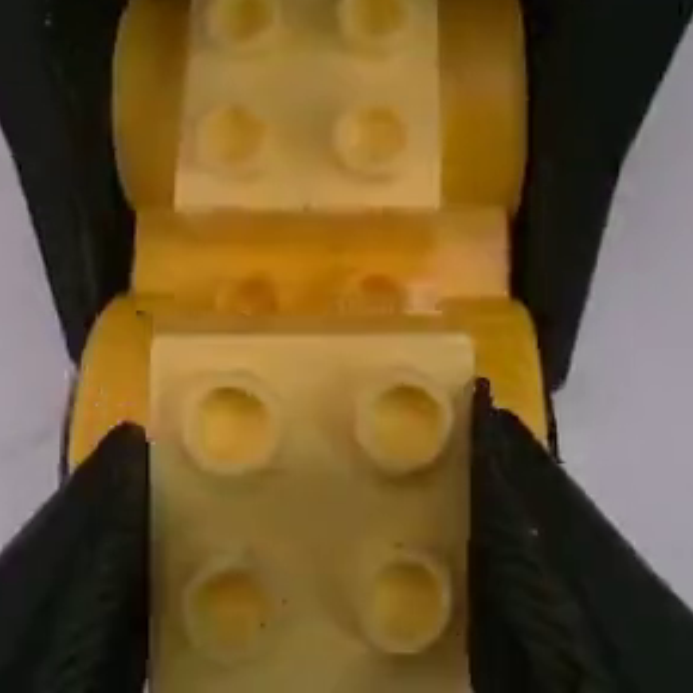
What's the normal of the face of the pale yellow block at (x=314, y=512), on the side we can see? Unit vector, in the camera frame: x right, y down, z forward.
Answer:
x=0.06, y=0.06, z=-1.00
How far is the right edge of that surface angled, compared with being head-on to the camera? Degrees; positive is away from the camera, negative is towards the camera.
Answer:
1
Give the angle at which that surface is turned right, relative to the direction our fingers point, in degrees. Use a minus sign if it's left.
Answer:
2
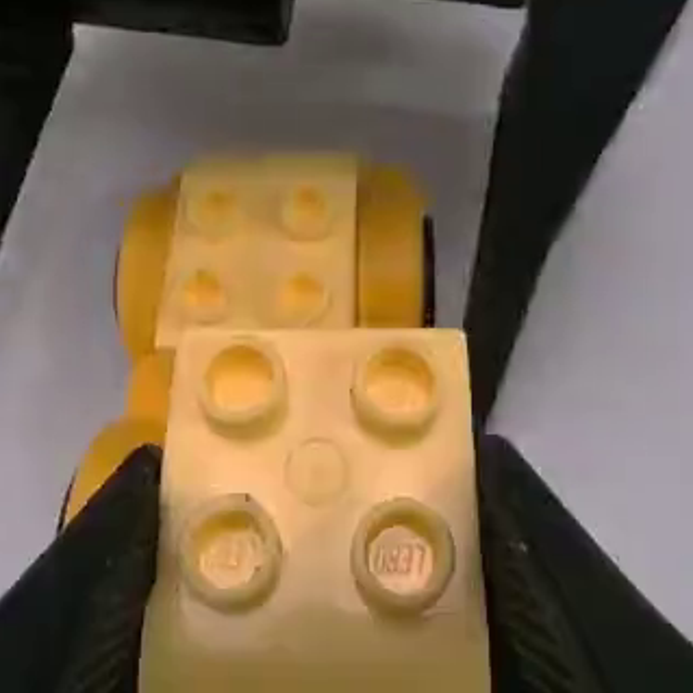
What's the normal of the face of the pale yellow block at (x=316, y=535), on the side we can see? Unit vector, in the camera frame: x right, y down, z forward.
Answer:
x=-0.01, y=-0.33, z=-0.94
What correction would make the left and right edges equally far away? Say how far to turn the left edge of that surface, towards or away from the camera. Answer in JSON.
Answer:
{"turn": "towards", "degrees": 2}
